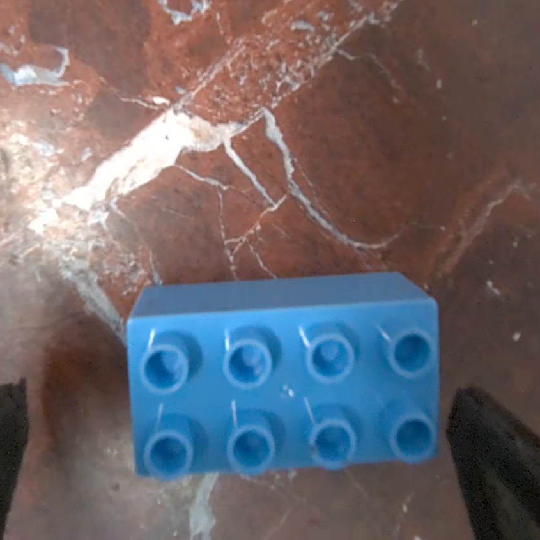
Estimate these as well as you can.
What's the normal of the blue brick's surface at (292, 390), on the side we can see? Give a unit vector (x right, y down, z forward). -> (0.13, 0.25, -0.96)
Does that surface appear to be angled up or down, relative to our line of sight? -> Down
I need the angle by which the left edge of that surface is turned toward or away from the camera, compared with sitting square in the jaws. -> Toward by 3 deg
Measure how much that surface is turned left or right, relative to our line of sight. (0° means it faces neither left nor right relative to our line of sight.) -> Right by 11 deg
